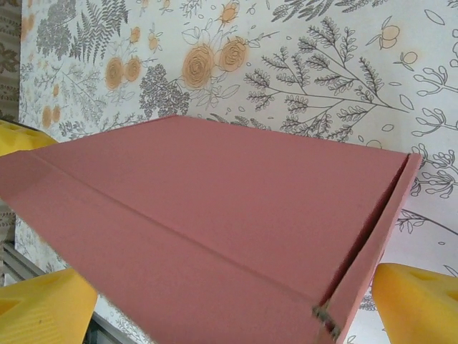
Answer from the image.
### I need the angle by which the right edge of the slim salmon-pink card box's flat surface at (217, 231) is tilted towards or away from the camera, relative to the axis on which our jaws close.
1° towards

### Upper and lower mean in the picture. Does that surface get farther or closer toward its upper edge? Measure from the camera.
farther

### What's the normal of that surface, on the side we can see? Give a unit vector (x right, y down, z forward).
(-0.03, -0.92, -0.40)

